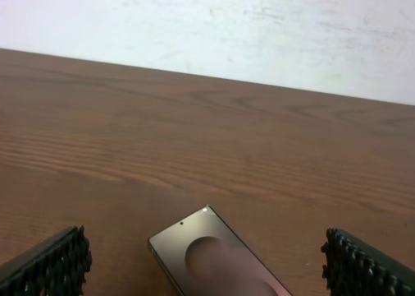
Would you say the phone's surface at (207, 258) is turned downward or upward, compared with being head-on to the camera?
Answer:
Up
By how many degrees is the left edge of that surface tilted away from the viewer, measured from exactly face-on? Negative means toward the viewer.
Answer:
-6
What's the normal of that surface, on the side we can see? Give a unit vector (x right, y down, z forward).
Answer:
x=0.10, y=-0.78, z=-0.62
